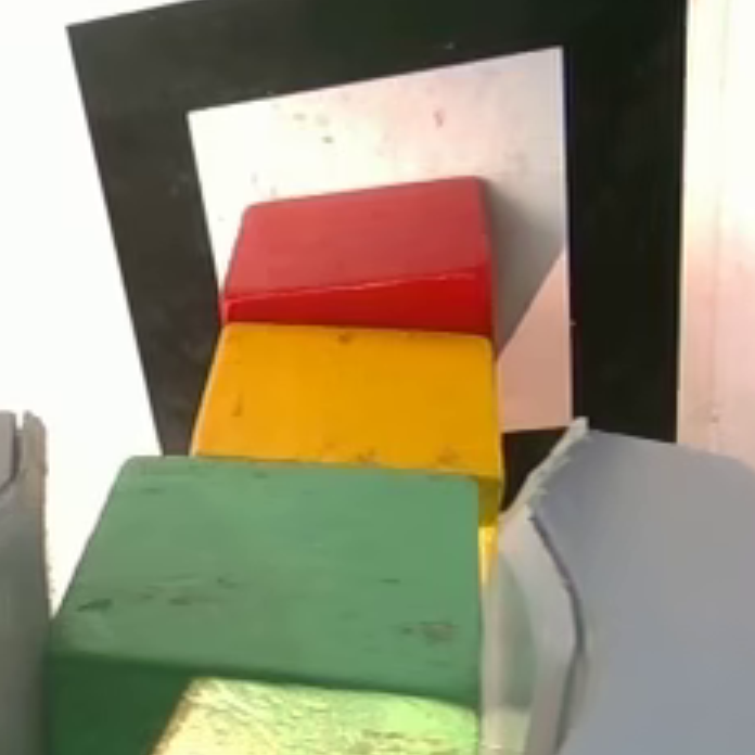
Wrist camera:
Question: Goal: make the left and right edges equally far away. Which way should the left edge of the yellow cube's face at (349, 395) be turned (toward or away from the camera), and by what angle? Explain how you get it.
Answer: Normal (right, down, forward): [-0.02, -0.84, -0.54]
Result: Turn it toward the camera by 3 degrees.

